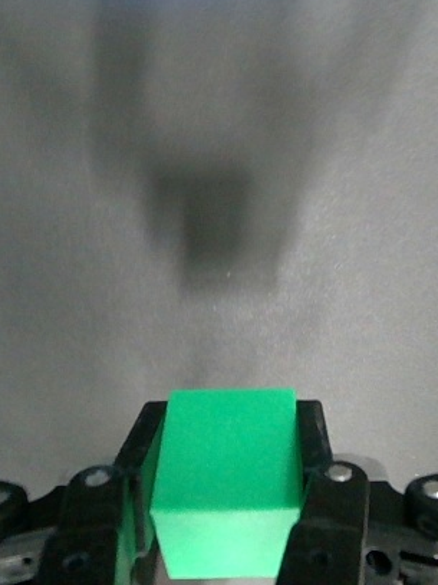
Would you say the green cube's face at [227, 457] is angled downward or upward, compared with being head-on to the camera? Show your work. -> Normal (right, down, forward): [-0.07, -0.77, -0.63]
Result: Up.
